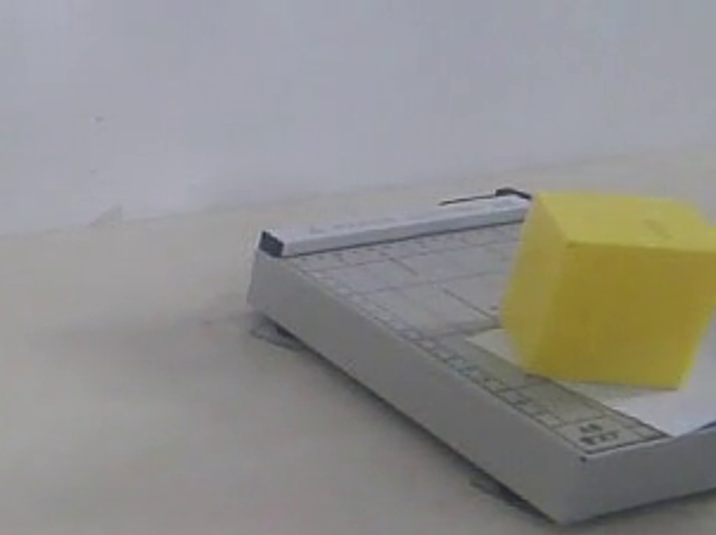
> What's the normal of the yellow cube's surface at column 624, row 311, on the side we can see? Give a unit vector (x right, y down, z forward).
x=0.10, y=0.38, z=-0.92
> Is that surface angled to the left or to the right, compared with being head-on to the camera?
To the right.
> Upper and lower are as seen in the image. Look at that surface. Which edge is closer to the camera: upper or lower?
The upper edge.
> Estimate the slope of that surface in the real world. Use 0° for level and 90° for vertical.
89°.
